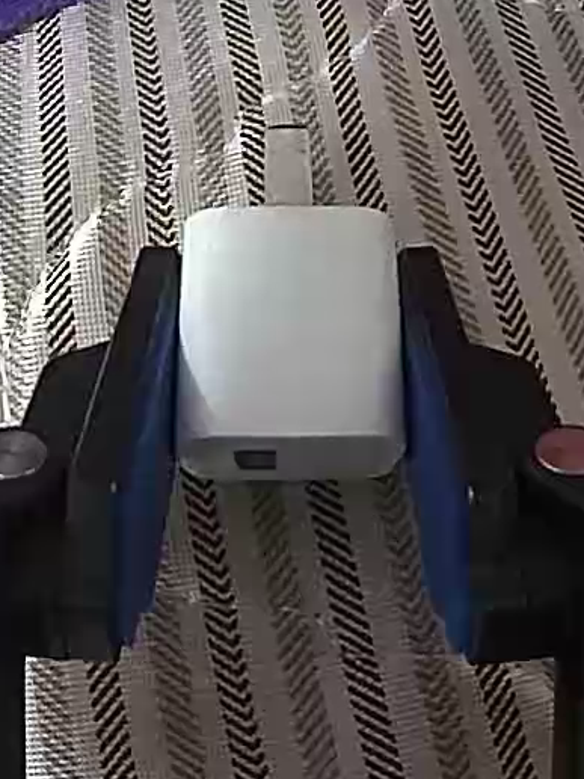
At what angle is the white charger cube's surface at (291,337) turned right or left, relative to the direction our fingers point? right by 1 degree
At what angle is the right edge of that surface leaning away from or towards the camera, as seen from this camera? away from the camera by 2 degrees
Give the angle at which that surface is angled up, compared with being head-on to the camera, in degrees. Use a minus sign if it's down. 11
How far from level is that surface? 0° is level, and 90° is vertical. 8 degrees
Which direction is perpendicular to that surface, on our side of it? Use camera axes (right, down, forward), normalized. (0.03, -0.14, -0.99)
